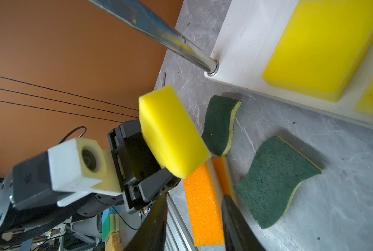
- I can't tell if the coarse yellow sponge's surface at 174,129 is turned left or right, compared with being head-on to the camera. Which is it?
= Right.
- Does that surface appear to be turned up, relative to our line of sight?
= Yep.
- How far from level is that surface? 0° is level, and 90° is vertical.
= 68°.
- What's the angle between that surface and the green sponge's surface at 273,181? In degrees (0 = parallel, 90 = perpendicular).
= 68°.
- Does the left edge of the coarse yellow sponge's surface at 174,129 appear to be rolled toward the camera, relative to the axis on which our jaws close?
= Yep.
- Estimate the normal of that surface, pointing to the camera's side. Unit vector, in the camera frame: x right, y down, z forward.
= x=0.29, y=-0.23, z=-0.93
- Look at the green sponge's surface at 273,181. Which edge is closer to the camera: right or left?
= Right.
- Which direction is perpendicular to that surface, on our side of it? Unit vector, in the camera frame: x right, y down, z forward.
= x=-0.78, y=-0.17, z=-0.60
